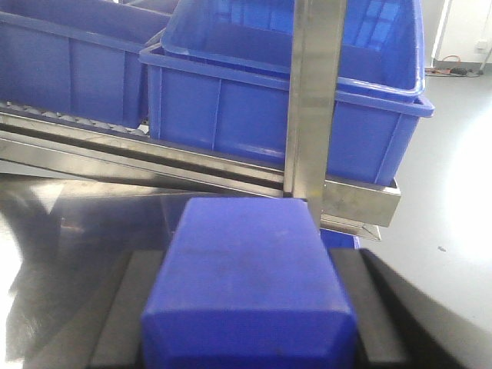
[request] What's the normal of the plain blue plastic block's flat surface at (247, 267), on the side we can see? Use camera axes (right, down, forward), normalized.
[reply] x=-0.02, y=-0.91, z=-0.41
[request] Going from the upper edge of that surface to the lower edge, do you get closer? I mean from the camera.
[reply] yes
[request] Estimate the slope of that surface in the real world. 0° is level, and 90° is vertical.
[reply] 6°
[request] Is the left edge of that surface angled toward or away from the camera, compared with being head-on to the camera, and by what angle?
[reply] 2° away
